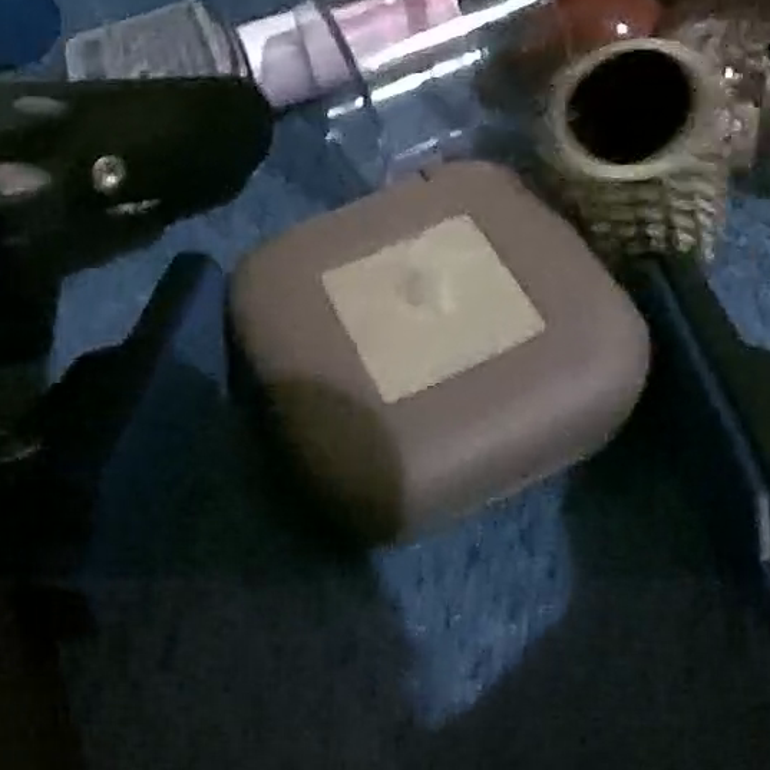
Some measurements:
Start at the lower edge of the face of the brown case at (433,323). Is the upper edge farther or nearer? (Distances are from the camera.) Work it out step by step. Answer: Normal (right, down, forward): x=-0.11, y=-0.50, z=-0.86
Result: farther
